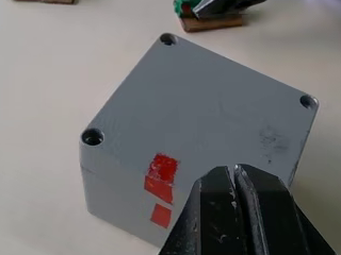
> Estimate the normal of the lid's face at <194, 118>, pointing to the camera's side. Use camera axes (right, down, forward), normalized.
(0.12, -0.61, -0.78)
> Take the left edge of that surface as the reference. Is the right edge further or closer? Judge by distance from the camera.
further
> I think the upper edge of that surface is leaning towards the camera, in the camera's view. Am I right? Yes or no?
no
